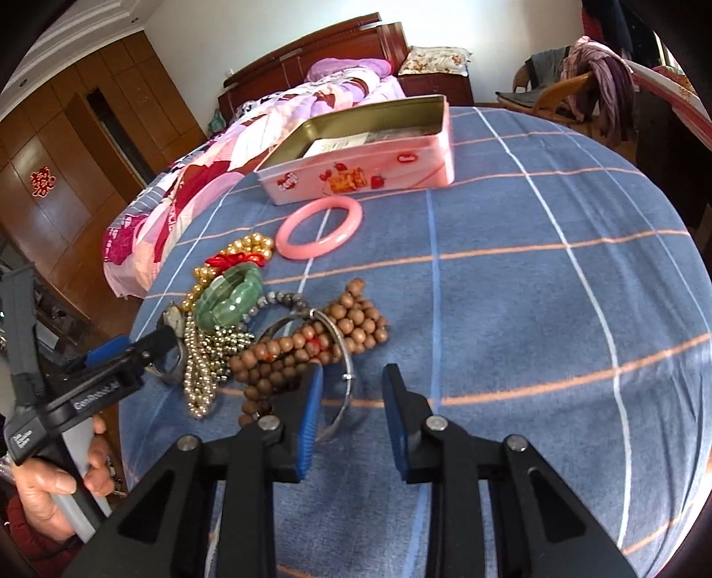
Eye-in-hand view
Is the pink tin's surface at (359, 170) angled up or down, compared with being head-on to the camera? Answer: Down
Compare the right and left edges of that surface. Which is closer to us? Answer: Right
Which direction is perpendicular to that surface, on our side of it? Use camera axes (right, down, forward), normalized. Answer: x=-0.28, y=0.77, z=-0.58
